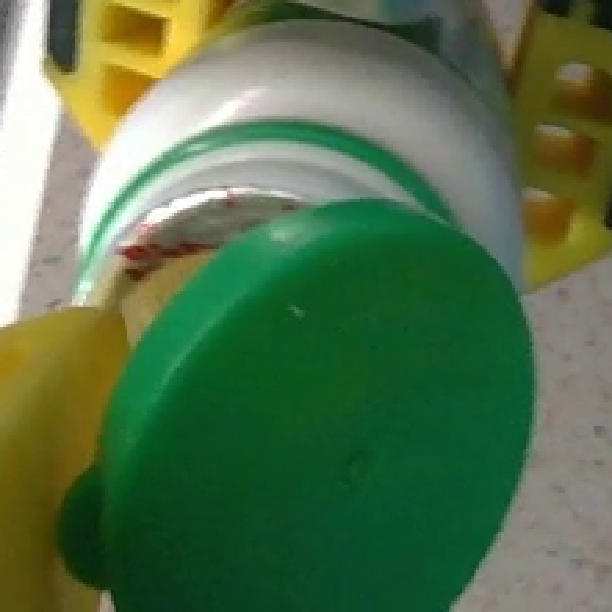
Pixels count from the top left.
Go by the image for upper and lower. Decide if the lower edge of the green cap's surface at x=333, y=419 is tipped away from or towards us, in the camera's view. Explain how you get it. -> Normal (right, down, forward): (0.43, 0.45, -0.78)
Result: away
